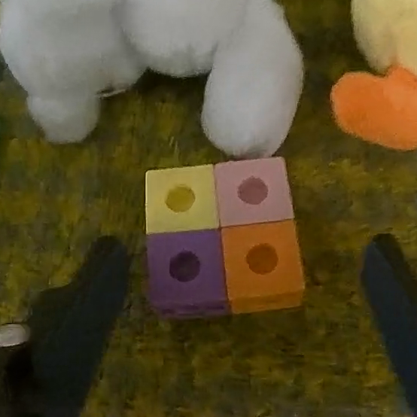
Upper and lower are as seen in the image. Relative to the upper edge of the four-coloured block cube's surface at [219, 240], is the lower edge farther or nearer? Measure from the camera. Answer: nearer
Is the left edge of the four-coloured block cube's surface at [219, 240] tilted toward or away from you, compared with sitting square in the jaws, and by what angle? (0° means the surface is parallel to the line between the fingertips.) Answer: away from me by 2°
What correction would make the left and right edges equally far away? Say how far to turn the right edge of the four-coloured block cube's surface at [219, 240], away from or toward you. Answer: turn it away from me by 5°
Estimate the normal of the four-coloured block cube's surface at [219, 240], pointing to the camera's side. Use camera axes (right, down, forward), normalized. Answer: x=-0.10, y=-0.41, z=-0.91
